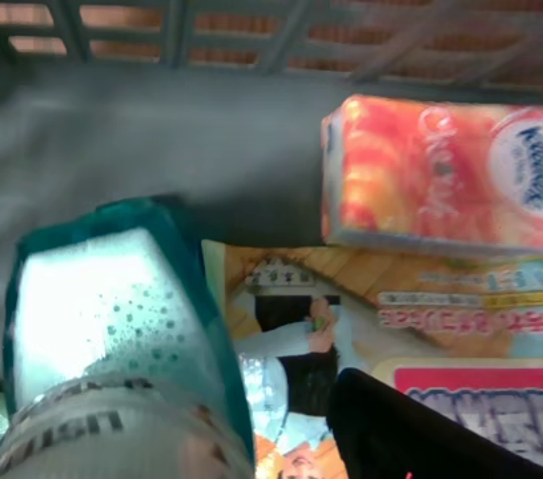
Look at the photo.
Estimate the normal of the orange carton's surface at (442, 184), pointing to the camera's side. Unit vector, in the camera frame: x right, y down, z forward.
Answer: x=0.28, y=-0.10, z=-0.96
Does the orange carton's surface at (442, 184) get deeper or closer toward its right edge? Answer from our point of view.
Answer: Deeper
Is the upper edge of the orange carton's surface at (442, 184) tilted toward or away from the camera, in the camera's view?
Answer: Away from the camera
